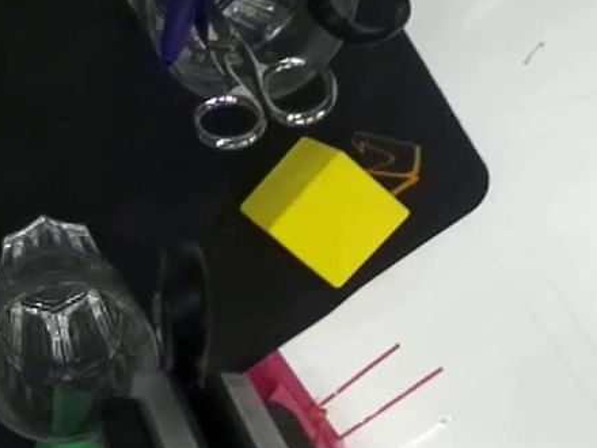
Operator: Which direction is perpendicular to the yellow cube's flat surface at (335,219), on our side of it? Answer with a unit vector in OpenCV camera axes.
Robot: x=0.33, y=0.26, z=-0.91
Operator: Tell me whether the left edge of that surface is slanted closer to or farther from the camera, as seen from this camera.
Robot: Closer
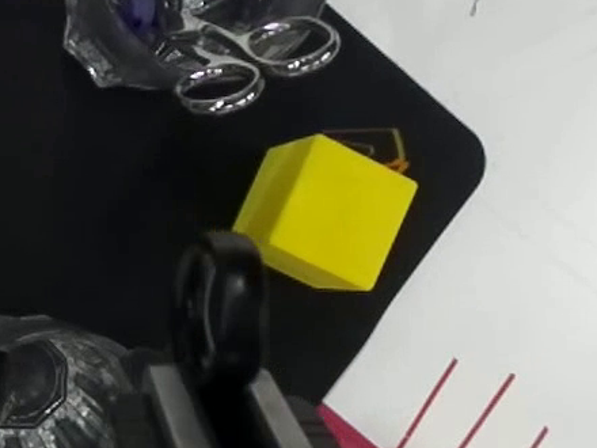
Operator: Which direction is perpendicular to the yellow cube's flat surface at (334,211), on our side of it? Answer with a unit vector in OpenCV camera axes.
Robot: x=0.42, y=0.00, z=-0.91
